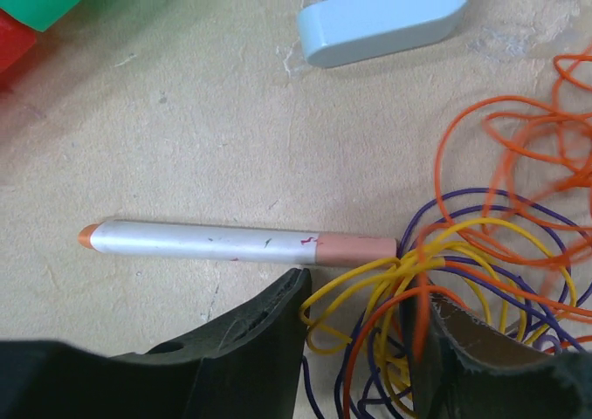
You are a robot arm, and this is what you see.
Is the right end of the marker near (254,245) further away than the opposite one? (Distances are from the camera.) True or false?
false
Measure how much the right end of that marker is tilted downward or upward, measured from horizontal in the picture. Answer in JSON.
{"direction": "down", "degrees": 3}
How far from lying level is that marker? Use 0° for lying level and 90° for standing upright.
3°
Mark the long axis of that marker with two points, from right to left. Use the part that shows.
(395,253) and (78,236)
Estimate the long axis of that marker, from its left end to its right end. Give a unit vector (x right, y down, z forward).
x=0.96, y=0.04, z=-0.26
